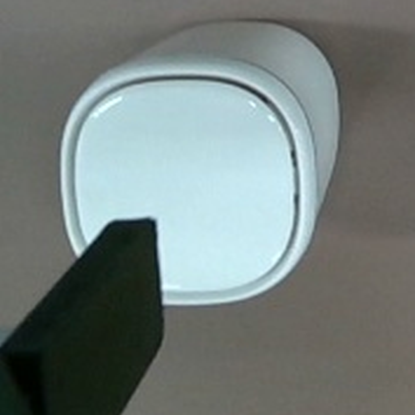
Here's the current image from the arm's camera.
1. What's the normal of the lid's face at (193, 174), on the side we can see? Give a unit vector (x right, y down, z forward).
[-0.26, 0.41, -0.87]
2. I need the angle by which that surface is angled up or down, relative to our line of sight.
23° down.
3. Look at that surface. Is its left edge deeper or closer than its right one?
Deeper.
